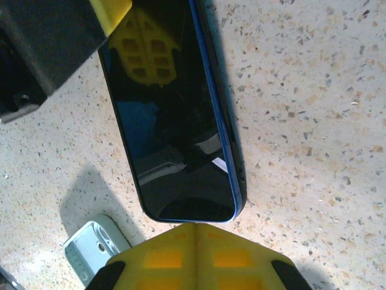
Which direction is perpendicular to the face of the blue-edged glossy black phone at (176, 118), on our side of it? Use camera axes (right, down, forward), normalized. [-0.43, 0.23, -0.87]
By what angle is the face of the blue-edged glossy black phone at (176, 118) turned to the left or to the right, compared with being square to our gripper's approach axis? Left by 25 degrees
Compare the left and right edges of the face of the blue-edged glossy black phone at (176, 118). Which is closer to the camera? Right
